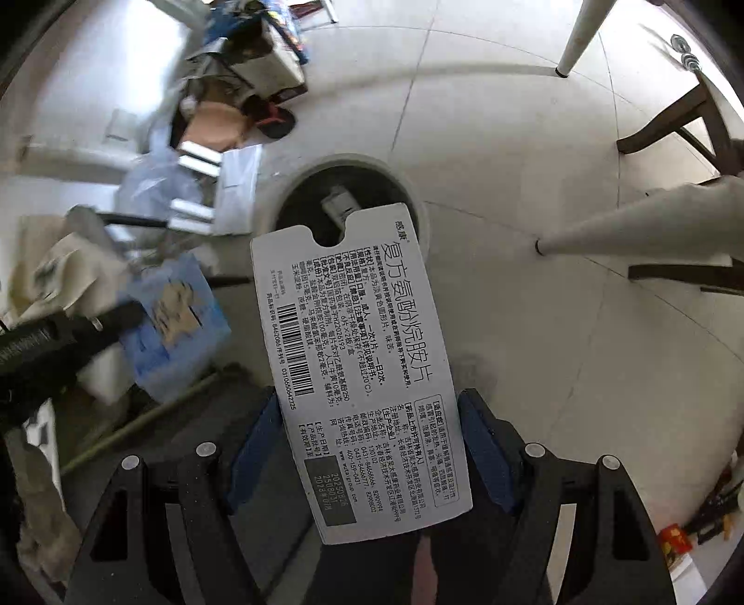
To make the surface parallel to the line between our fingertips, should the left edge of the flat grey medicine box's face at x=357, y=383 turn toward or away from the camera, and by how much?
Turn it 1 degree away from the camera
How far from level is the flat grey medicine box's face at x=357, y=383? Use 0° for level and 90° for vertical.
20 degrees
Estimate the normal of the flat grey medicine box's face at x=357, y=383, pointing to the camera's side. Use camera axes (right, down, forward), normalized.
[0.03, -0.16, -0.99]
